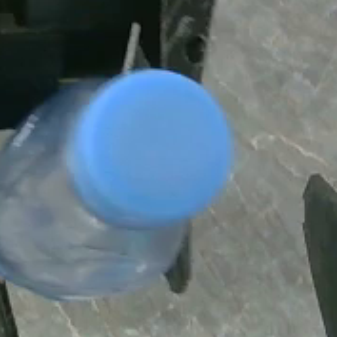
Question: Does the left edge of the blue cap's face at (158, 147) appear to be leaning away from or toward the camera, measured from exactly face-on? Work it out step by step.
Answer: Normal (right, down, forward): [0.25, -0.09, -0.96]
Result: toward

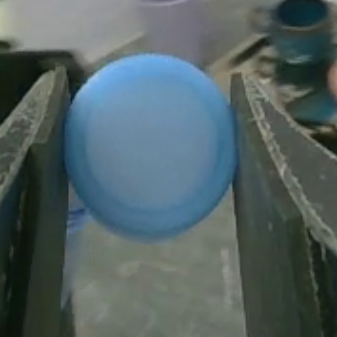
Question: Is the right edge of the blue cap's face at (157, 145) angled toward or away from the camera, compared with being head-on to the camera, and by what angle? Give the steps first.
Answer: Normal (right, down, forward): [0.10, -0.14, -0.99]
Result: away by 5°

